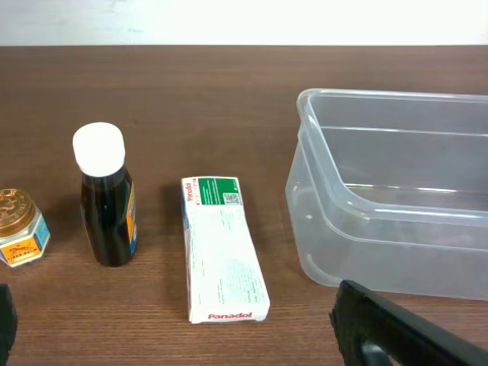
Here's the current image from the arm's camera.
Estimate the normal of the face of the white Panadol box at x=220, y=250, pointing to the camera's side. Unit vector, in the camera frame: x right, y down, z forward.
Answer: x=0.15, y=-0.69, z=-0.71
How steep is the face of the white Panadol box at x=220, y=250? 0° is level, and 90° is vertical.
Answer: 2 deg.
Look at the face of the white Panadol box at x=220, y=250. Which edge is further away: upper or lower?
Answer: The upper edge.
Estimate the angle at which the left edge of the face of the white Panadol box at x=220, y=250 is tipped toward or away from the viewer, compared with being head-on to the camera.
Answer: 7 deg toward the viewer.
